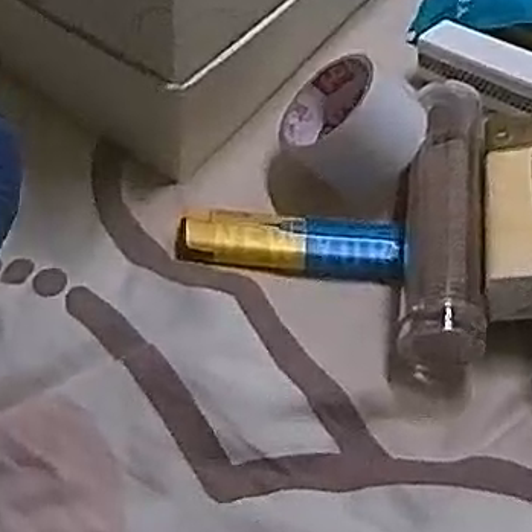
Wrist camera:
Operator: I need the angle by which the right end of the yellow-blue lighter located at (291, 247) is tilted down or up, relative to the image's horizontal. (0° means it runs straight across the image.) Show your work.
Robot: Ends: right (405, 255); left (178, 236)
Result: 5° down.
